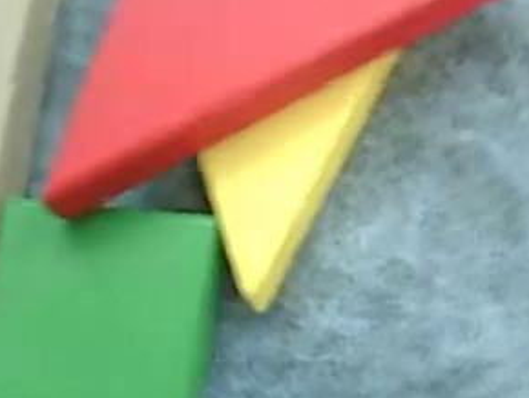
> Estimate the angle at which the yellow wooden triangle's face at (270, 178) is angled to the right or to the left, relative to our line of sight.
left by 13°
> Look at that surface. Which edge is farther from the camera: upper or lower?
upper
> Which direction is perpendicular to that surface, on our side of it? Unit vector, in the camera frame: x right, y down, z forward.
x=-0.22, y=-0.34, z=-0.92
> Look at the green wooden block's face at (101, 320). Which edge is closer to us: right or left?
right
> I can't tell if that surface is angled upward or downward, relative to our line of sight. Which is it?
up
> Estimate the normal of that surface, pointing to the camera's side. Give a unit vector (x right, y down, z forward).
x=-0.23, y=-0.34, z=-0.91
